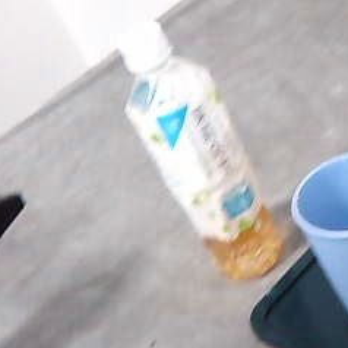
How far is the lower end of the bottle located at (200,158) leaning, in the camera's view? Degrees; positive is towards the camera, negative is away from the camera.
-25
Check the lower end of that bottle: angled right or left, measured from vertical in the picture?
Right.
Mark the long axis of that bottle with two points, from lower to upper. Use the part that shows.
(259,275) and (135,26)
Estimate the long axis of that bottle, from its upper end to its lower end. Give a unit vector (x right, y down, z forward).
[0.42, 0.81, 0.41]
